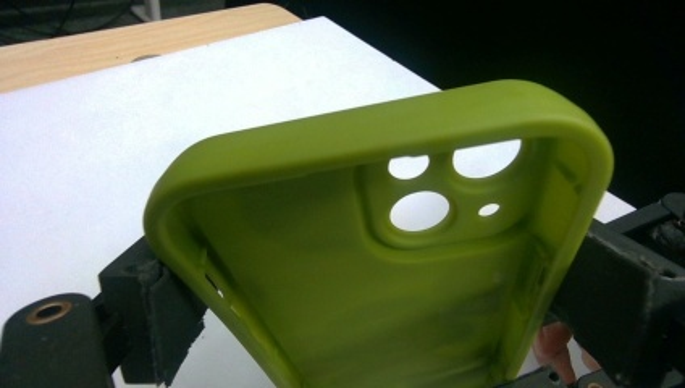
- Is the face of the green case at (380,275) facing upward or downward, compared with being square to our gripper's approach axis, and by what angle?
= Down by 16 deg
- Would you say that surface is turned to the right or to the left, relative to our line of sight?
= Right
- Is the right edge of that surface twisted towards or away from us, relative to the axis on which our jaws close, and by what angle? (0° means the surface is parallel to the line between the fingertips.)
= Away by 6 deg
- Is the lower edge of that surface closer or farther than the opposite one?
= Farther
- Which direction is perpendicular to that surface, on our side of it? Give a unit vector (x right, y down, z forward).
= x=0.10, y=0.55, z=-0.83
